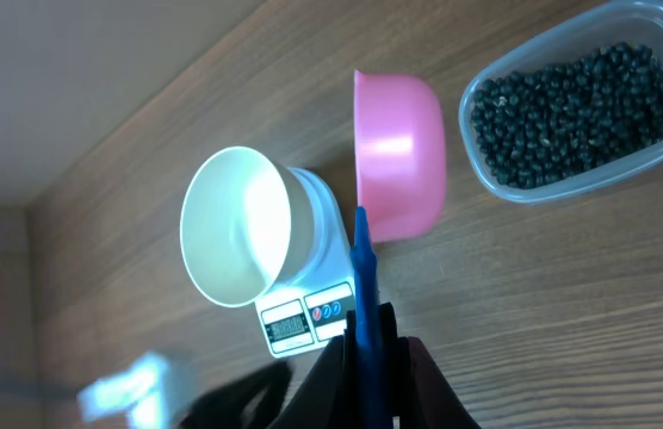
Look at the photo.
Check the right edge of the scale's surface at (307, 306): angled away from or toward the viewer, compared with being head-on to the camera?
toward the viewer

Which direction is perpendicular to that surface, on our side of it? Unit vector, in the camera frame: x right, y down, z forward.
x=-0.55, y=0.04, z=-0.83

